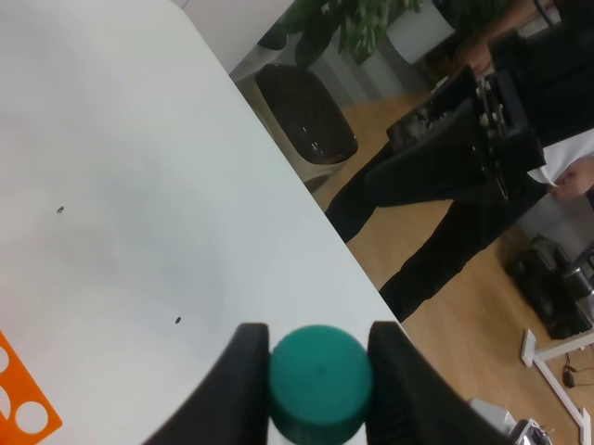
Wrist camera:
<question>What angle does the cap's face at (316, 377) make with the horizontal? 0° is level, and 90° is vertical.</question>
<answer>42 deg</answer>
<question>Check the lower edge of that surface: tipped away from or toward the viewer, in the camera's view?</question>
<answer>Toward the viewer</answer>
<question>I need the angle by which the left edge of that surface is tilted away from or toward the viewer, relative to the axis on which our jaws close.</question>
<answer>Toward the viewer by 2 deg</answer>
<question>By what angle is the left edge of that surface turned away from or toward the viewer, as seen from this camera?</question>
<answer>Toward the viewer by 3 deg</answer>
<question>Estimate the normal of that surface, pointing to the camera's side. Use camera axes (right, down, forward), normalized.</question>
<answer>(0.03, -0.75, -0.66)</answer>
